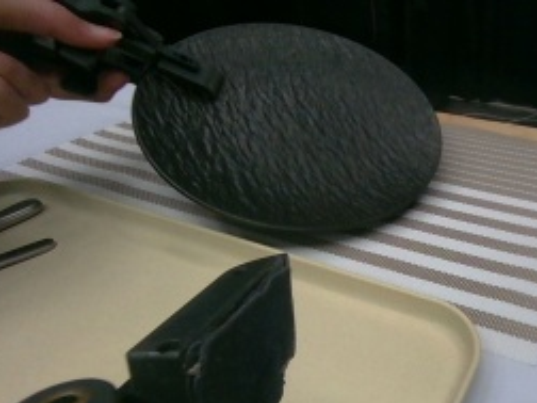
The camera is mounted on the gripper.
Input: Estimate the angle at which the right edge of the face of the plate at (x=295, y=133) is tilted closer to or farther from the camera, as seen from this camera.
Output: 0°
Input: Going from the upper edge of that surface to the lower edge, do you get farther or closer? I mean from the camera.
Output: closer
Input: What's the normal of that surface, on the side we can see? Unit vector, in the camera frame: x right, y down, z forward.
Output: (-0.06, -0.59, -0.80)
